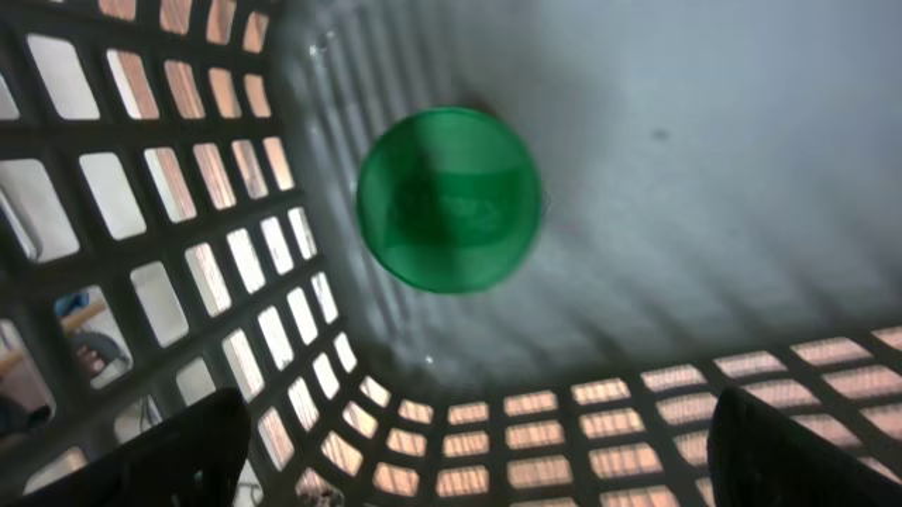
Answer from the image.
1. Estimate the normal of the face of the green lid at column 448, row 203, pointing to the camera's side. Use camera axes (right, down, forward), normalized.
(-0.08, 0.28, -0.96)
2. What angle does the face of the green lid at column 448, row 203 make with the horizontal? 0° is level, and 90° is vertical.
2 degrees.
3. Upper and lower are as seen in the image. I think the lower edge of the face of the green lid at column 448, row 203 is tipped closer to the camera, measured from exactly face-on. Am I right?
Nope.
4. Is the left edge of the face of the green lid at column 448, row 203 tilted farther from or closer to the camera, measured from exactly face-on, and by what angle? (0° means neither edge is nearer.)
5 degrees farther from the camera.
